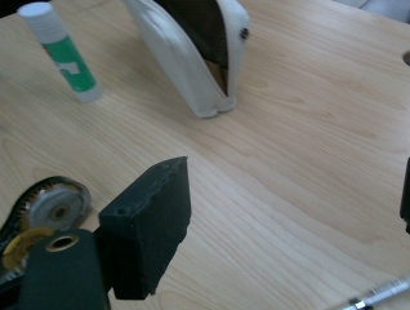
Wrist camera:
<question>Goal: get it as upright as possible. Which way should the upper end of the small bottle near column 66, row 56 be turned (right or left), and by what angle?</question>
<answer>turn it 1° left</answer>
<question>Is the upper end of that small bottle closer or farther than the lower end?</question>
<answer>closer</answer>
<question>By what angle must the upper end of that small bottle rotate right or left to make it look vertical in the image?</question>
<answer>turn it 32° right</answer>
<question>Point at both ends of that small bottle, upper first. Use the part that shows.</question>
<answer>column 32, row 2 and column 93, row 100</answer>
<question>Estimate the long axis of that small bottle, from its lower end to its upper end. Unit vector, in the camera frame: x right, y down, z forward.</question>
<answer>(-0.15, -0.62, -0.77)</answer>
